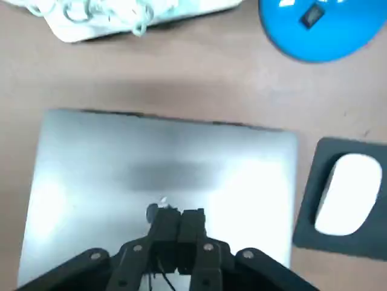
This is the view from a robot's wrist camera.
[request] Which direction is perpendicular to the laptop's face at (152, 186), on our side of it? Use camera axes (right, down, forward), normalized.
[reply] [-0.03, -0.09, -1.00]
